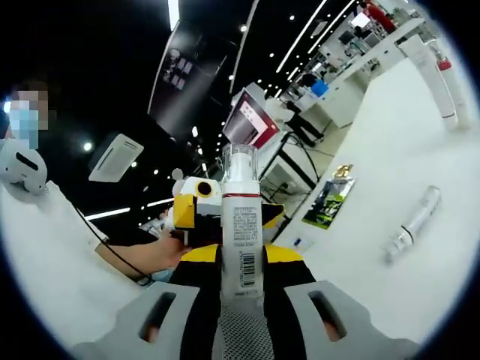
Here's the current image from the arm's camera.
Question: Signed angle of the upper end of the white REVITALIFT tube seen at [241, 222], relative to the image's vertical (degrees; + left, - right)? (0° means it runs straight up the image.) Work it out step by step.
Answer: Ends: upper [240, 144]; lower [243, 299]
Result: 1

